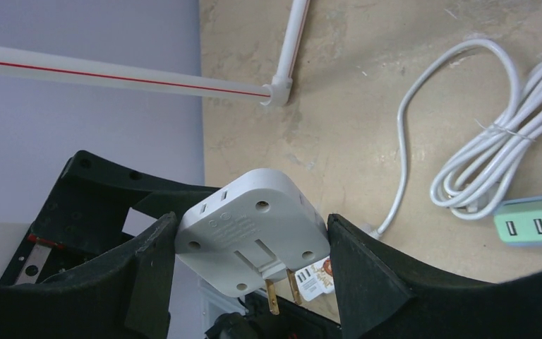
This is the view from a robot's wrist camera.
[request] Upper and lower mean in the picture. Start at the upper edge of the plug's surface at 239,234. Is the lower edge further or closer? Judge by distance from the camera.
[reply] Further
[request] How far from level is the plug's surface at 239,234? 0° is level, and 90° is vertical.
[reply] 54°
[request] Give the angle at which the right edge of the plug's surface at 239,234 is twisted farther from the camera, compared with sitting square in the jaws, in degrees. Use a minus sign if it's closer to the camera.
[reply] 0
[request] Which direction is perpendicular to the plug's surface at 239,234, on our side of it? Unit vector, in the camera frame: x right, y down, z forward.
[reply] (0.03, 0.57, -0.82)
